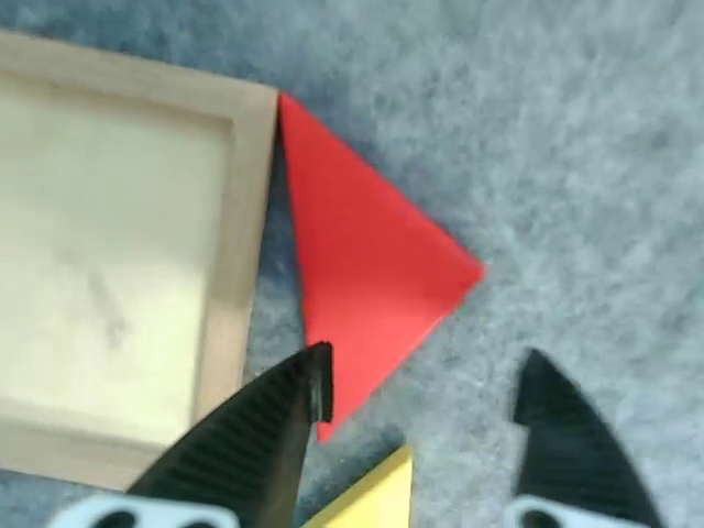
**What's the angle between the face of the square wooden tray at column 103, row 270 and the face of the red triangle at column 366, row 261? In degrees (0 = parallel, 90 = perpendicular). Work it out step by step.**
Normal (right, down, forward): x=-0.06, y=0.26, z=-0.96
Other normal: x=-0.08, y=0.27, z=-0.96
Result: 1°

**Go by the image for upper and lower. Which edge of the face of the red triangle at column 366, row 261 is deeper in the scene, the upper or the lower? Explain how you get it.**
Normal (right, down, forward): x=-0.08, y=0.27, z=-0.96
Result: lower

